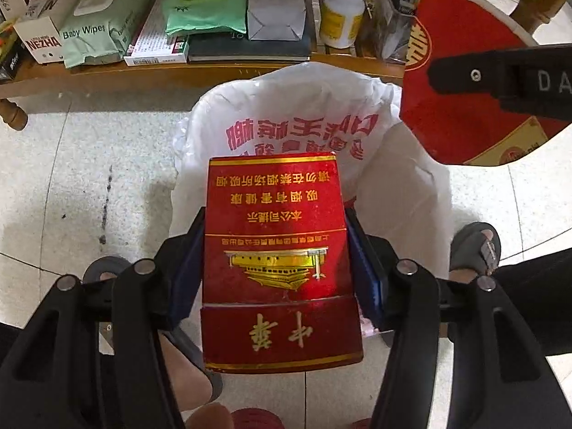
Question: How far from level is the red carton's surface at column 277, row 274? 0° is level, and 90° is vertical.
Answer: 12°

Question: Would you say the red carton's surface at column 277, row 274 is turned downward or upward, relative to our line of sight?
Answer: up

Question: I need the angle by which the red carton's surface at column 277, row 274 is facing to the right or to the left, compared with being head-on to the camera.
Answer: 0°

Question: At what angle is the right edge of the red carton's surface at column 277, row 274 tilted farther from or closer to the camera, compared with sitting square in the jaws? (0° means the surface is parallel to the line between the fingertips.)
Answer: 2° closer

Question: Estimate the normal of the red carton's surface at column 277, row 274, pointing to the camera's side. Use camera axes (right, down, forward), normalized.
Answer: (0.02, -0.37, -0.93)

